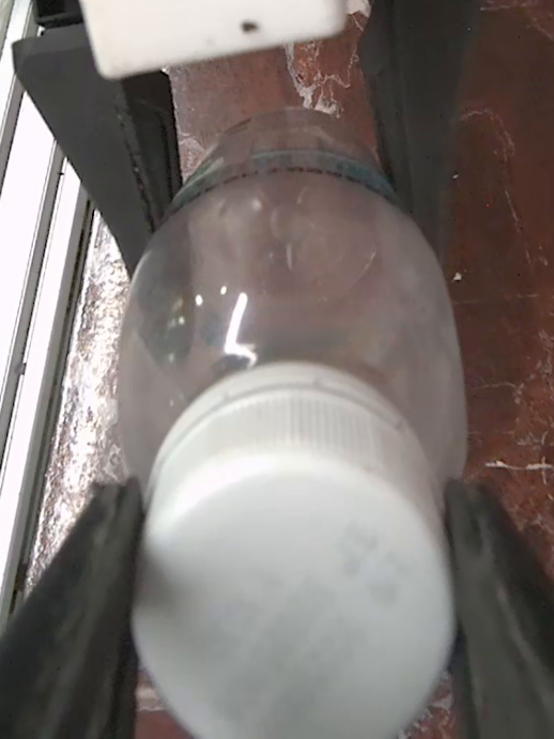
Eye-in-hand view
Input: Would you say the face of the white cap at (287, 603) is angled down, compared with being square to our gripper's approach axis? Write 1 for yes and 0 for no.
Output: 0
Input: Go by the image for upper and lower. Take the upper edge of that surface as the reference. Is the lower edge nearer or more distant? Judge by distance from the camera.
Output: more distant
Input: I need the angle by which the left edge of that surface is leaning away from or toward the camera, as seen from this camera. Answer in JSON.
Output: {"direction": "away", "degrees": 2}
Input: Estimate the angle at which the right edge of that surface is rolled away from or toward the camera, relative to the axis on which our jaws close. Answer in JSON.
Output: {"direction": "toward", "degrees": 1}
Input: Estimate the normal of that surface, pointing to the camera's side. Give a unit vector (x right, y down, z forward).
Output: x=-0.04, y=0.48, z=-0.88
